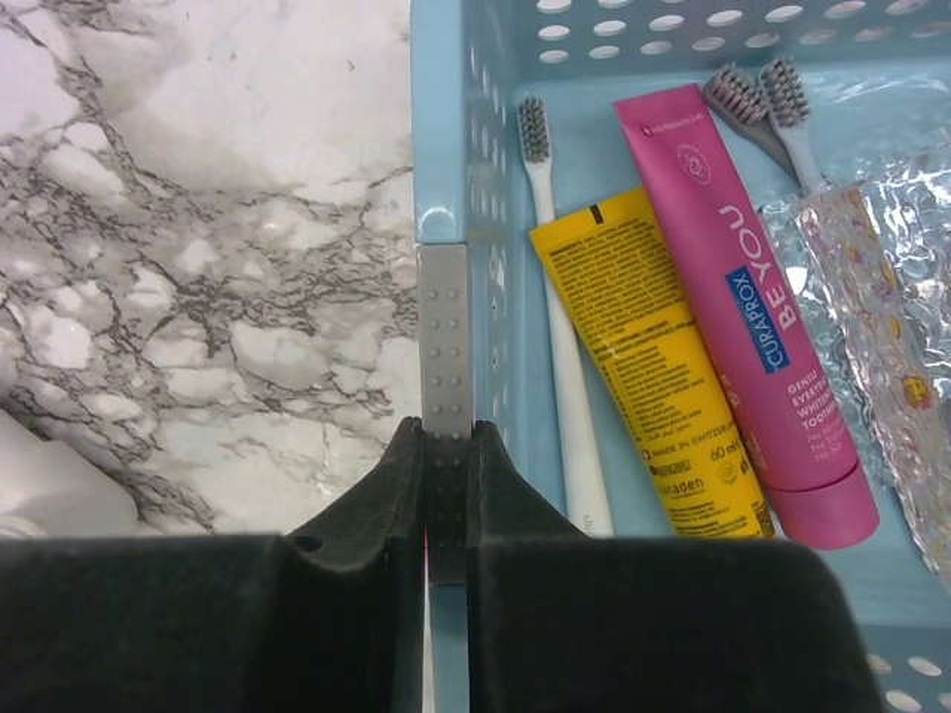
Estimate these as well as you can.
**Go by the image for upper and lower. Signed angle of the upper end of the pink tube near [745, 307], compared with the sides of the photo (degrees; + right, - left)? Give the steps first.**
Ends: upper [651, 83]; lower [842, 546]
Result: -22

